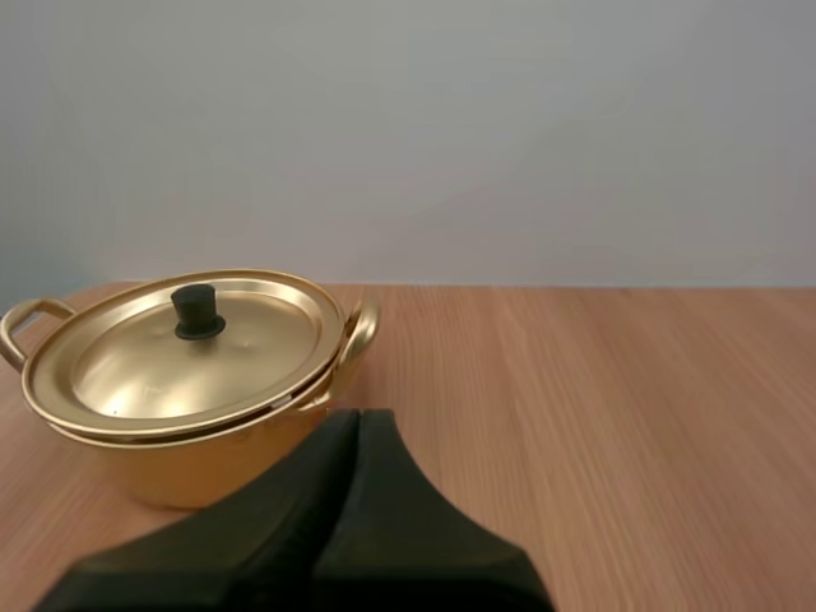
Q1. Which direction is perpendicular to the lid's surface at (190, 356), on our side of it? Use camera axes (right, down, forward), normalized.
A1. x=-0.02, y=-0.87, z=-0.49

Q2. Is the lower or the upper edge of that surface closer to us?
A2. the lower edge

